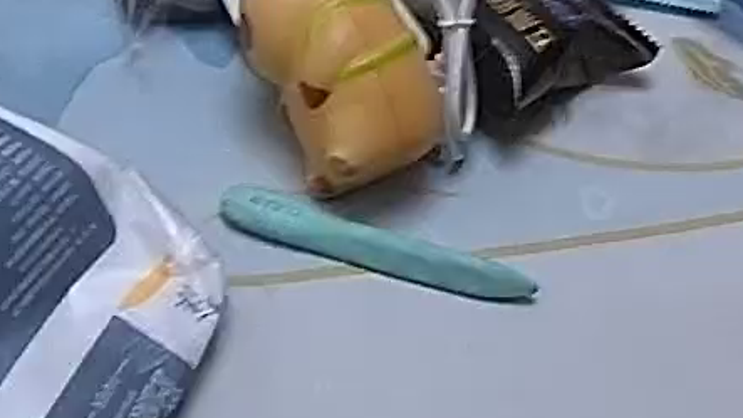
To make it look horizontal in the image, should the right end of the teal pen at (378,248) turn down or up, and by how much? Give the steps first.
Ends: right (536,293); left (220,200)
Result: turn it up by 16 degrees
